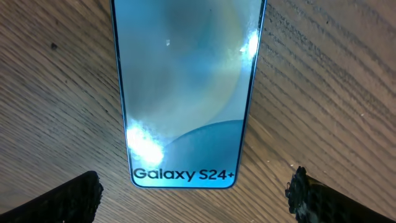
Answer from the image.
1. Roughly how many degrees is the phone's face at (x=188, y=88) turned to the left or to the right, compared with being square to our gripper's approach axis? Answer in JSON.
{"direction": "right", "degrees": 2}
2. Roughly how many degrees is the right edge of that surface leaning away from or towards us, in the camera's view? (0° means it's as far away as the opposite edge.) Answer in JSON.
{"direction": "none", "degrees": 0}
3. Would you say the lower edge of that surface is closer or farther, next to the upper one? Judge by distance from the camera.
Farther.
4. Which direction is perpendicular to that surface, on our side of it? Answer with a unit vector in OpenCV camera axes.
x=0.04, y=0.40, z=-0.91
